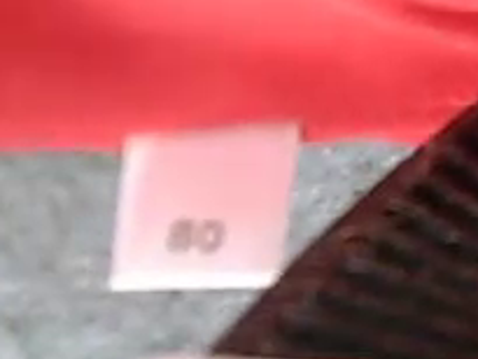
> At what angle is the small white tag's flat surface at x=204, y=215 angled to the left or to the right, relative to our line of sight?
To the left by 18°
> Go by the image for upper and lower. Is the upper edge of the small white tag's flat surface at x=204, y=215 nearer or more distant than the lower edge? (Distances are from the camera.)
Nearer
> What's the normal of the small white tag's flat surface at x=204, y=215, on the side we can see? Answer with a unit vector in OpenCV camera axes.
x=-0.28, y=0.14, z=-0.95
